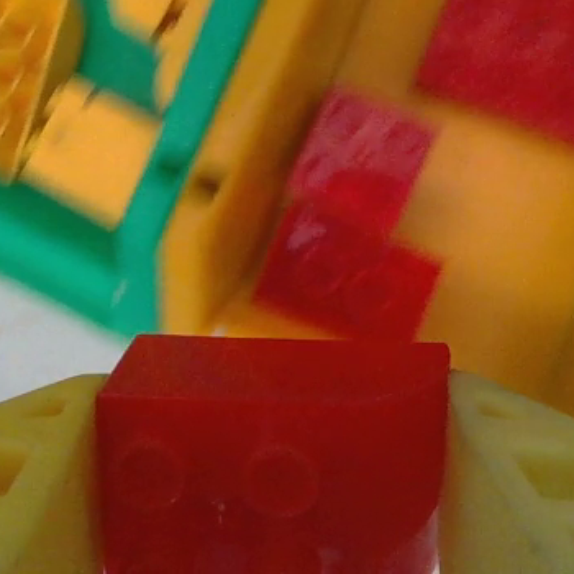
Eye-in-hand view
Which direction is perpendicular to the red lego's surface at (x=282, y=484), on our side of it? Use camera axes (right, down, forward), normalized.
[0.02, 0.28, -0.96]
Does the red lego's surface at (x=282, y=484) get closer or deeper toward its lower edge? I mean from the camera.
Deeper
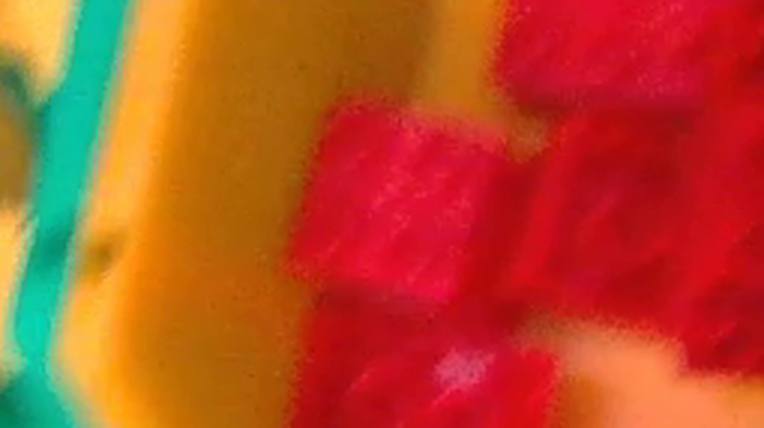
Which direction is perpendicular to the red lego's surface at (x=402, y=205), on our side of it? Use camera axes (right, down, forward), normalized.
[-0.33, -0.26, -0.91]
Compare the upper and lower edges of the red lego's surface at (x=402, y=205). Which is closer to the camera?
Lower
